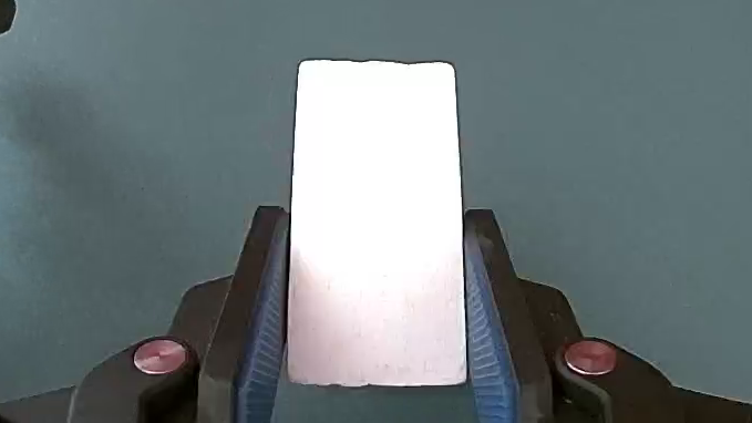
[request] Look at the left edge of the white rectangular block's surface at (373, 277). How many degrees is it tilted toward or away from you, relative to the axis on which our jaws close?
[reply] 0°
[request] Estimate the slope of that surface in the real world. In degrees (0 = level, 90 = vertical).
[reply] 17°
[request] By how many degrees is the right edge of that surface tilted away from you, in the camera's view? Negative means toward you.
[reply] 1
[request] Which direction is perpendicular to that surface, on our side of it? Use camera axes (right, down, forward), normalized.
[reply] (0.01, -0.18, -0.98)
